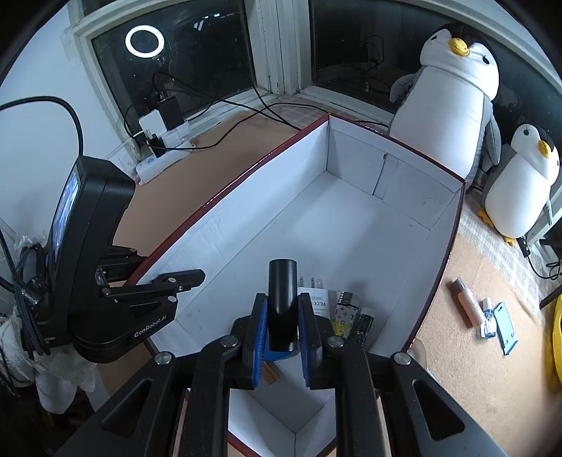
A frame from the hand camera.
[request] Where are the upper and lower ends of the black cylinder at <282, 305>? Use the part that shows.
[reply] <282, 259> and <282, 351>
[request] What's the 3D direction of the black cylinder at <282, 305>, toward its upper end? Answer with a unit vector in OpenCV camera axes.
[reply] [0.01, -0.93, 0.36]
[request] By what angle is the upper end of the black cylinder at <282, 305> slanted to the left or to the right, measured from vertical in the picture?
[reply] 0 deg.
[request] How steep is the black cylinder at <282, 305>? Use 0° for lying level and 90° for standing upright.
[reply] 13 deg.
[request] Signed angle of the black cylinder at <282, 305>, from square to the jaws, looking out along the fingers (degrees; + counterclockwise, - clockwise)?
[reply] 0
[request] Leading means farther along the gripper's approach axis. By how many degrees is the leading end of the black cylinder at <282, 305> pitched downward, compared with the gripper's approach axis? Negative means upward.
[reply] -58
